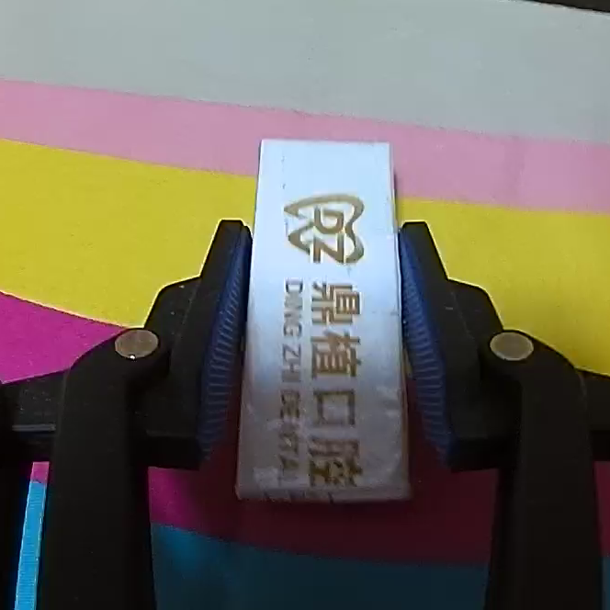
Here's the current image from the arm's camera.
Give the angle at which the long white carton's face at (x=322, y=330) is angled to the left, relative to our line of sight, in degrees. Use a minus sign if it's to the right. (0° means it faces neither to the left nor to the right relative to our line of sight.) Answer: 0
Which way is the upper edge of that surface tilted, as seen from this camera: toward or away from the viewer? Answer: Away from the viewer
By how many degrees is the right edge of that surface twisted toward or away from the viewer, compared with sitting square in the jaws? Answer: Toward the viewer by 1°
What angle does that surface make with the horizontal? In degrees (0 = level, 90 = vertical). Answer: 2°
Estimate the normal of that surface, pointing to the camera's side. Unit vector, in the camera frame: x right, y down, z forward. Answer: (-0.02, -0.29, -0.96)
